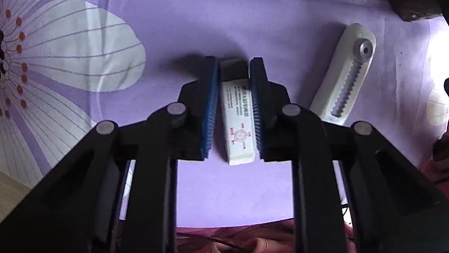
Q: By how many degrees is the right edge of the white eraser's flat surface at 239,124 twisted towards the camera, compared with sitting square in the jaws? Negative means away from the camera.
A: -9
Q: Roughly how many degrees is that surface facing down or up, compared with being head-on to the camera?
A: Down by 18°
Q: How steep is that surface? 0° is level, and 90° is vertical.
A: 1°
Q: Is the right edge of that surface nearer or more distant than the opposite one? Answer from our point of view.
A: More distant
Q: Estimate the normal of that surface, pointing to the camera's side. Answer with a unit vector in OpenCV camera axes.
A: (0.11, 0.32, -0.94)
